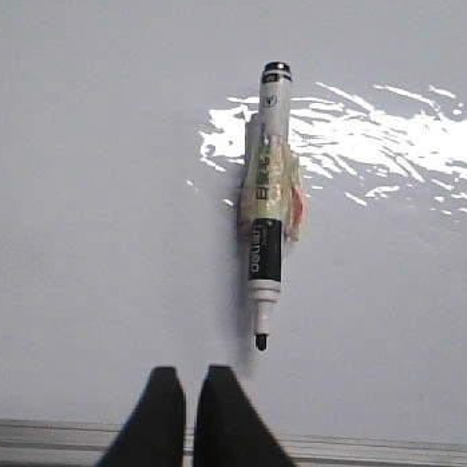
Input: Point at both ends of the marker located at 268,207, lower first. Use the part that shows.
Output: 261,350 and 276,62
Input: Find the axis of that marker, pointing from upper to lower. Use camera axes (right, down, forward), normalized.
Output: (-0.06, 0.96, -0.28)
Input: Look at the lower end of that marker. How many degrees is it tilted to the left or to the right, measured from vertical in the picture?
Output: left by 3 degrees
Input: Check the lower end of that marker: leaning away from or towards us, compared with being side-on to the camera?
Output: towards
